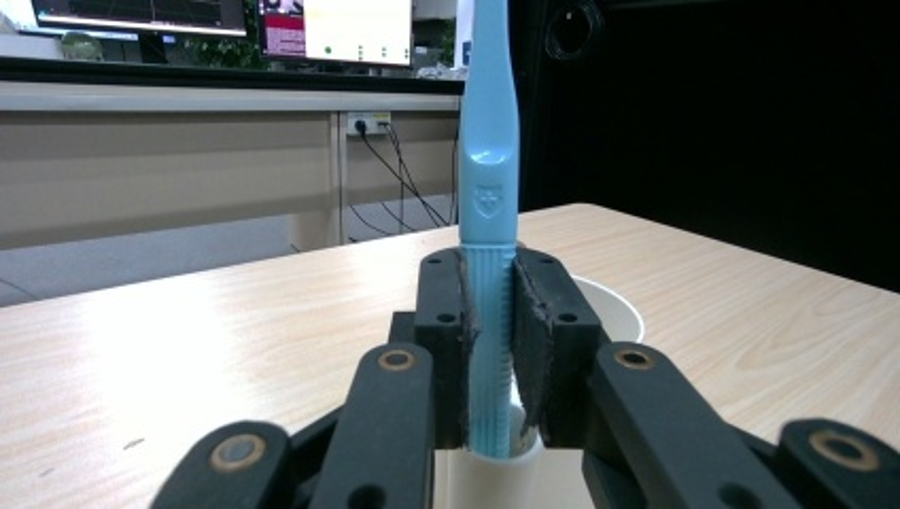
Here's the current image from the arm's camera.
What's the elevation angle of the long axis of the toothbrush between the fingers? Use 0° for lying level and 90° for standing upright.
76 deg
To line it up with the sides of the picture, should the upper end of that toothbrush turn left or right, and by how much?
0 deg
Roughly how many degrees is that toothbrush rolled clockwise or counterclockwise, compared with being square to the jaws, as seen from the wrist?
1 deg counterclockwise
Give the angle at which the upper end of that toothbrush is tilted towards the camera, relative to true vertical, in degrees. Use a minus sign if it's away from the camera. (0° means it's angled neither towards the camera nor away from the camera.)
-13
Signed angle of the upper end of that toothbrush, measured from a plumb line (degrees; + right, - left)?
-5
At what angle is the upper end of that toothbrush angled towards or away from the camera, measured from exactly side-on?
8 deg towards
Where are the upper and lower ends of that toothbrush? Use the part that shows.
(x=492, y=0) and (x=490, y=456)
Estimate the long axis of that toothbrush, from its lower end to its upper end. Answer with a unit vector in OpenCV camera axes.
x=-0.01, y=-0.99, z=-0.16
